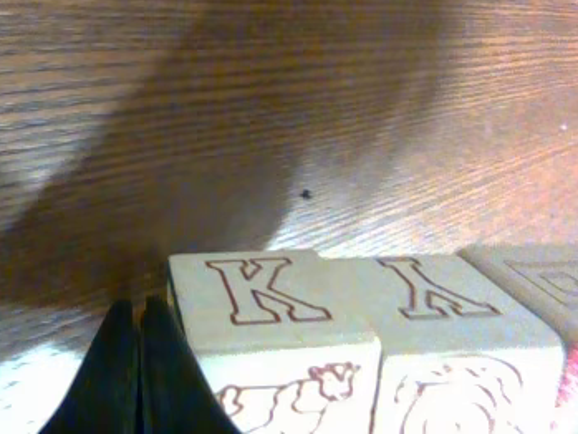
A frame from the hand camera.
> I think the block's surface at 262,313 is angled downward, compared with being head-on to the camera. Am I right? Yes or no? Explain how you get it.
Normal (right, down, forward): x=0.13, y=-0.92, z=-0.37
Result: no
